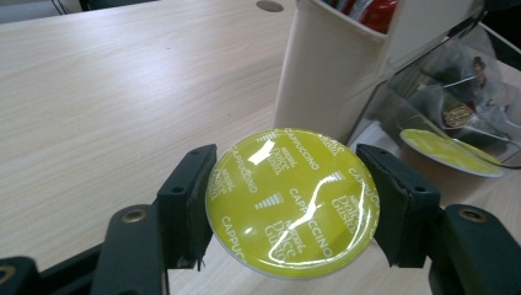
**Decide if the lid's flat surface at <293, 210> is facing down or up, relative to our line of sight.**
Up

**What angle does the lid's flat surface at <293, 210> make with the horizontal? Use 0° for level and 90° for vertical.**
14°

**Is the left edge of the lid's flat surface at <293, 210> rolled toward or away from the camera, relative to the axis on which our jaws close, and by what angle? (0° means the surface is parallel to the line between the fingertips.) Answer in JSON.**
{"direction": "away", "degrees": 4}

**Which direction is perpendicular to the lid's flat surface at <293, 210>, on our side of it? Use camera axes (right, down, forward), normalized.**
(-0.07, -0.57, -0.82)

